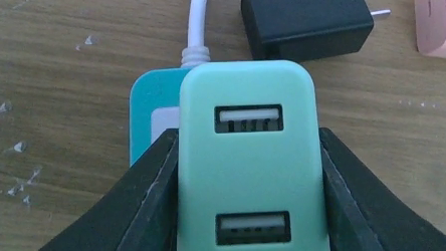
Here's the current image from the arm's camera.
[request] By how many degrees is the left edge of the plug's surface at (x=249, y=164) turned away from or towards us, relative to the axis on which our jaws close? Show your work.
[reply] Normal (right, down, forward): [-0.04, -0.02, -1.00]
Line between the fingertips: [1.00, 0.00, -0.07]
Result: towards by 2 degrees
